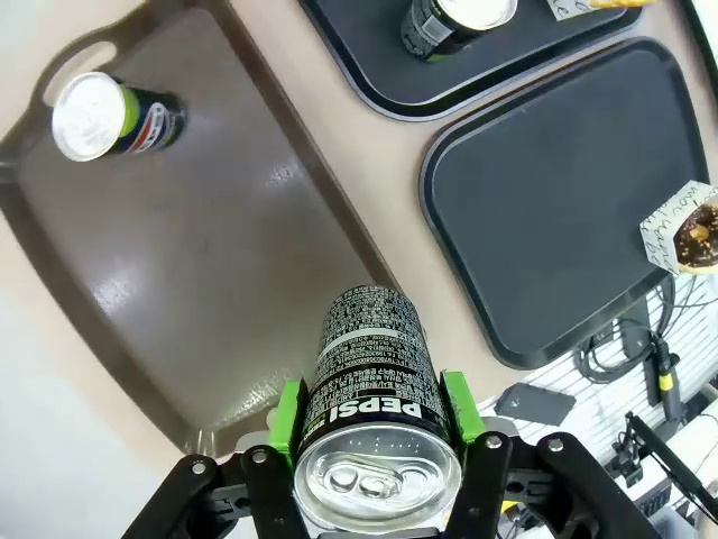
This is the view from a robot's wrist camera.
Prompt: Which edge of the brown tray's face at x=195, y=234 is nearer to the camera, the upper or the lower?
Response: upper

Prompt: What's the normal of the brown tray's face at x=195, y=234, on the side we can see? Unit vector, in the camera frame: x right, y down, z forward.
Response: x=0.09, y=0.32, z=-0.94

